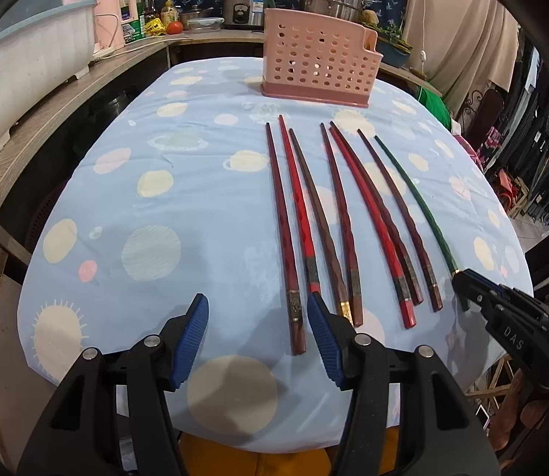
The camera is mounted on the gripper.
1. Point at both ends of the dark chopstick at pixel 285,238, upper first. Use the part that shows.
267,123 and 299,354
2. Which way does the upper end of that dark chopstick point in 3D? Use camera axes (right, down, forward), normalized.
x=-0.09, y=-0.85, z=0.51
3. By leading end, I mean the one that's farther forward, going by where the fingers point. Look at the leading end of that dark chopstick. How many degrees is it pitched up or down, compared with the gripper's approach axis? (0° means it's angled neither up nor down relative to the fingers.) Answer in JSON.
{"direction": "up", "degrees": 43}
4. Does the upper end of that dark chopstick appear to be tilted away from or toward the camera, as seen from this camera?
away
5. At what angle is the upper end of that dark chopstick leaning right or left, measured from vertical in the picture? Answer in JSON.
{"direction": "left", "degrees": 8}
